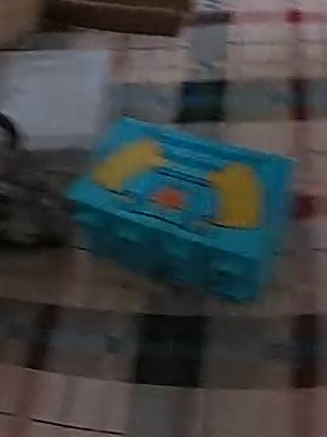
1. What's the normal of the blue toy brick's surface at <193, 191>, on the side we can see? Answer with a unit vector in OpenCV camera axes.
[-0.16, -0.52, -0.84]
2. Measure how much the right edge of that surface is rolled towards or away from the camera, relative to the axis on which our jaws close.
8° towards the camera
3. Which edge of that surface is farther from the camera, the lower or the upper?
the upper edge
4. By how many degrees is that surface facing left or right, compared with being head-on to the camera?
8° left
